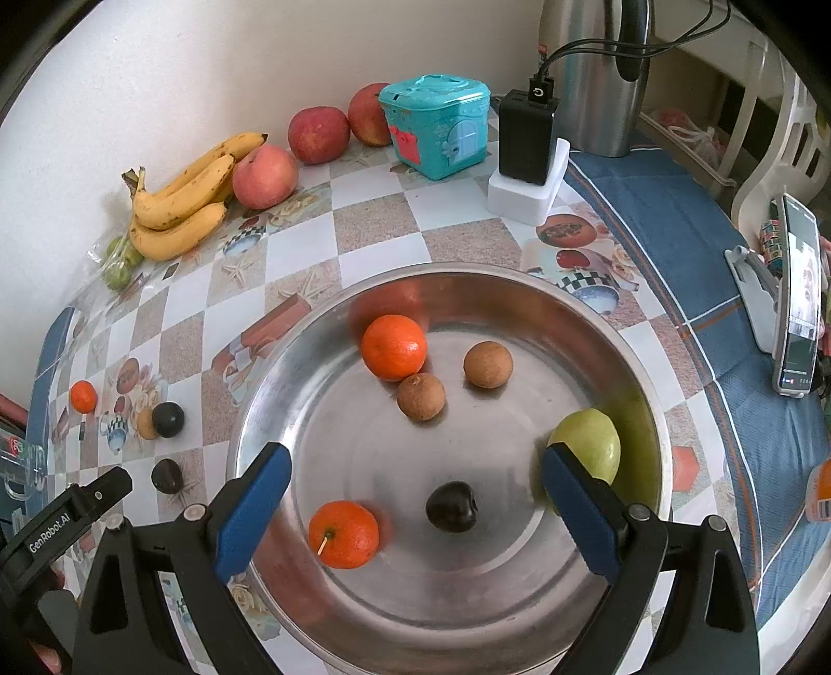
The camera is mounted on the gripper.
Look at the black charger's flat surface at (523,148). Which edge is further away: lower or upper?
Lower.
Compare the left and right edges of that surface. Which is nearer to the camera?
Right.
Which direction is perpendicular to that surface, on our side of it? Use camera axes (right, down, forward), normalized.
(-0.42, 0.85, -0.32)
